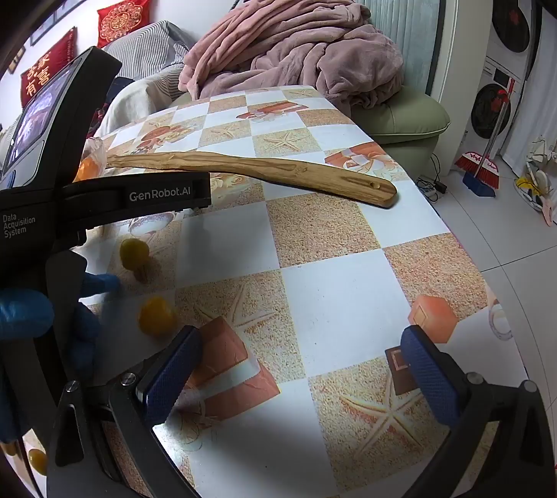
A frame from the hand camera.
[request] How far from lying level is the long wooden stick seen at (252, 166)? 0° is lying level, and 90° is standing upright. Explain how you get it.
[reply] Ends: right (396, 196); left (107, 161)
Axis, left to right (right, down, forward): x=0.92, y=0.25, z=-0.30
Up: x=-0.09, y=-0.61, z=-0.79
Result: 0 degrees
